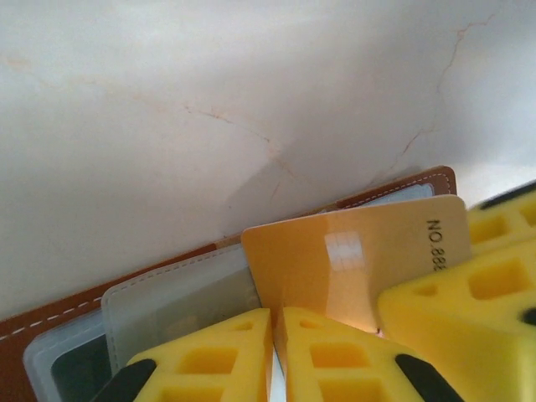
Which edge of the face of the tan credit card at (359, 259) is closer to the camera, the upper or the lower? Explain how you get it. Normal (right, down, forward): [-0.16, 0.27, -0.95]
Result: Upper
